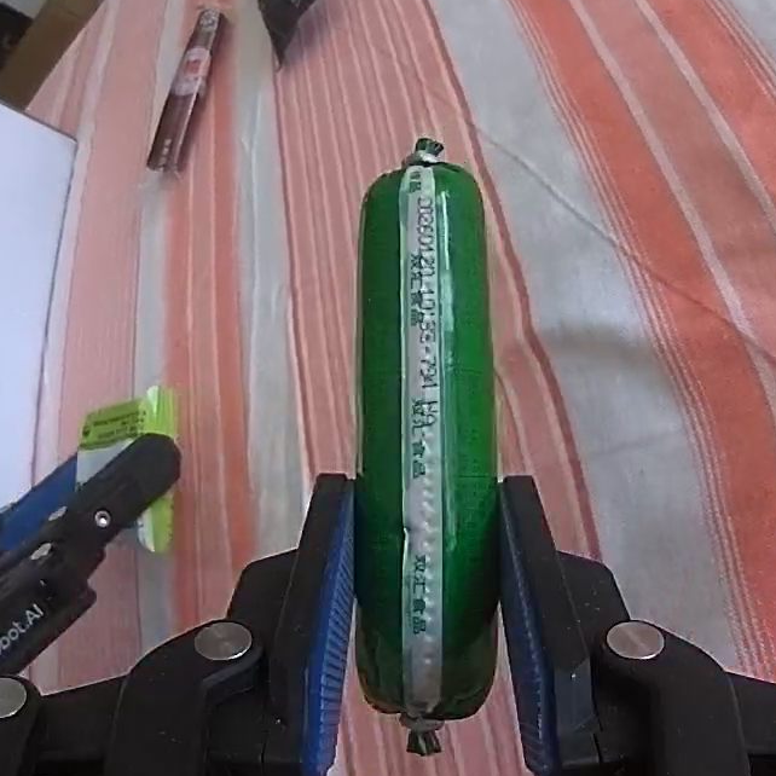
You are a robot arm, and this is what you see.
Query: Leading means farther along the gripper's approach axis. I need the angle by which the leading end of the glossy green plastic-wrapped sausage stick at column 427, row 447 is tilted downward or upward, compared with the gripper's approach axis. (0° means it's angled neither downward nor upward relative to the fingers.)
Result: 53 deg up
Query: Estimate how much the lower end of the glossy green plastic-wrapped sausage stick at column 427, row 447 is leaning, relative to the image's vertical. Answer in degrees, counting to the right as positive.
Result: 2
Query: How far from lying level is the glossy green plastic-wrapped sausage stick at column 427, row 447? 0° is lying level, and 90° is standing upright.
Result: 3 deg
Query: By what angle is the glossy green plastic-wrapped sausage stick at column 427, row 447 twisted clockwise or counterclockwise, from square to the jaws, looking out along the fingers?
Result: 2 deg CCW
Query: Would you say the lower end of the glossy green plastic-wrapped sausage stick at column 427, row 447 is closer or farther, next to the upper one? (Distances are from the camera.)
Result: Closer
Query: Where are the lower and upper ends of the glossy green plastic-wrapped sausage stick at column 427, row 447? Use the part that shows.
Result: column 434, row 754 and column 418, row 137
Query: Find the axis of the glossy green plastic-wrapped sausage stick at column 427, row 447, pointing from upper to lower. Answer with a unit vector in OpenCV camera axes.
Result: (0.01, 0.96, -0.27)
